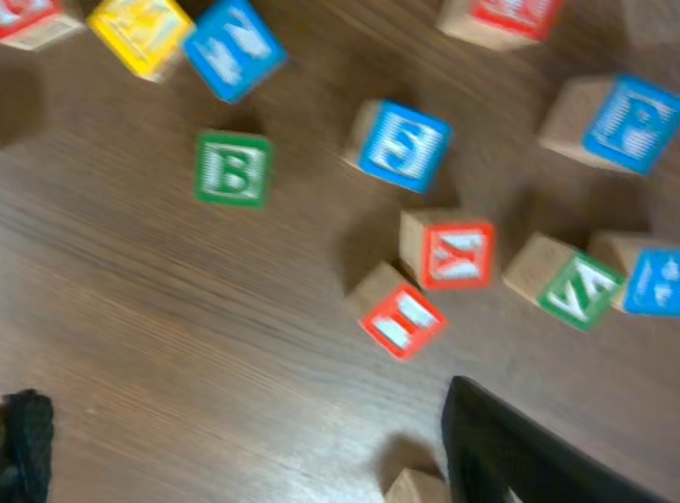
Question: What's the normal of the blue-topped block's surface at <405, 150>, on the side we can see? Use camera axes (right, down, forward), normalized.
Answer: [0.16, 0.30, -0.94]

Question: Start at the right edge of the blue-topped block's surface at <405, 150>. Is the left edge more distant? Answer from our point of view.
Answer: no

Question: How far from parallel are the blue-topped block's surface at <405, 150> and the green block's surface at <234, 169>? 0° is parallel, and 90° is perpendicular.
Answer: 1 degree

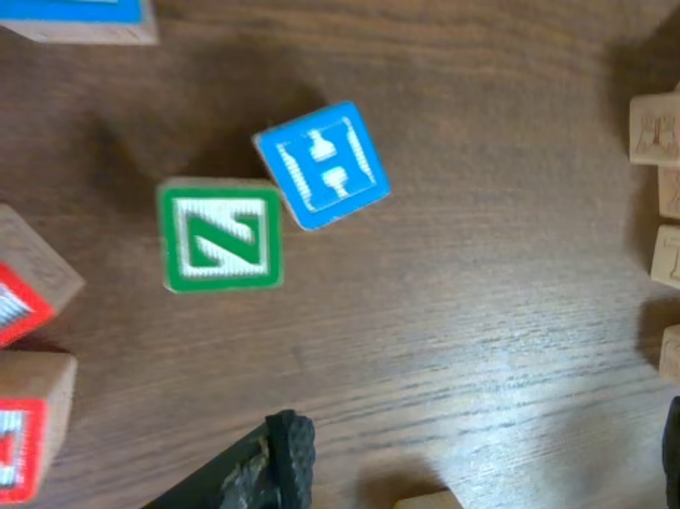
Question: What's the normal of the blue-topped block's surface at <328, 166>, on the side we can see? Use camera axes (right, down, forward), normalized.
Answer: [0.20, 0.22, -0.96]

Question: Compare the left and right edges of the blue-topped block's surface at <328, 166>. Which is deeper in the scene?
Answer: the right edge

